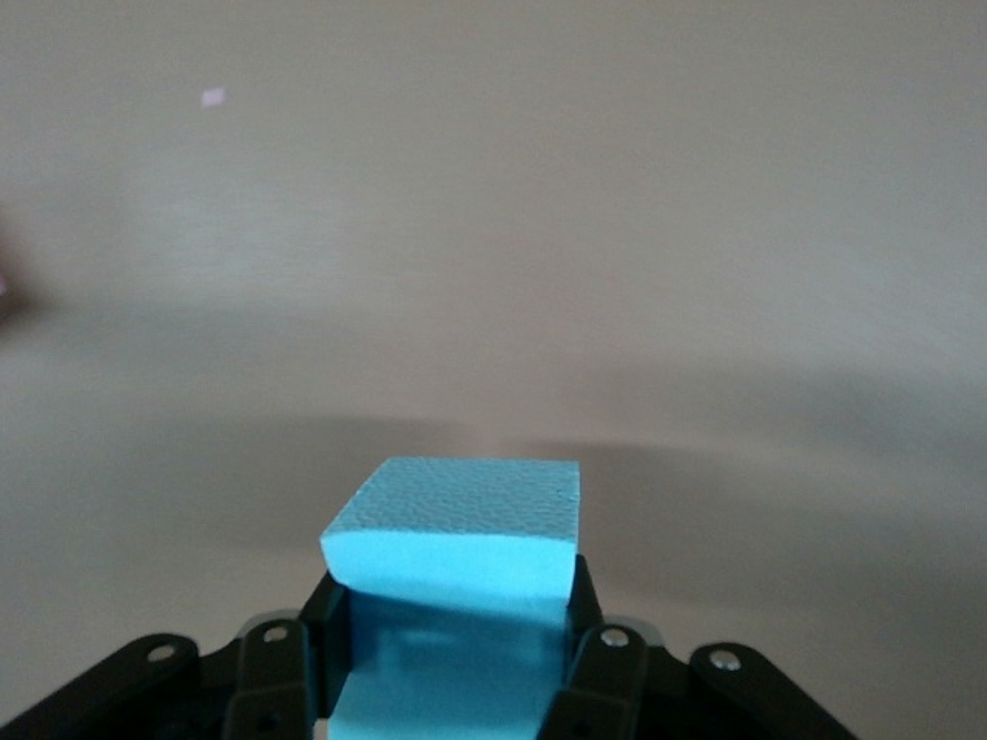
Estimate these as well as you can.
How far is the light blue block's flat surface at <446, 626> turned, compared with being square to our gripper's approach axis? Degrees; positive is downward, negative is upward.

4

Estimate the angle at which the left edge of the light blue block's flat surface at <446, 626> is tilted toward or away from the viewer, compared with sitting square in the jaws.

Away by 6°.

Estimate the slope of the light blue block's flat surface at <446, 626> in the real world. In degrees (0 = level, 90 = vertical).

4°.

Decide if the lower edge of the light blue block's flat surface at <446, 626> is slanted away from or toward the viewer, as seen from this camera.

Away.

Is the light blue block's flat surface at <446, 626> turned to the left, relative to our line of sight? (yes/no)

Yes.

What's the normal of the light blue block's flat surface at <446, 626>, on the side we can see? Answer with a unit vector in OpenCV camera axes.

(-0.12, 0.14, -0.98)

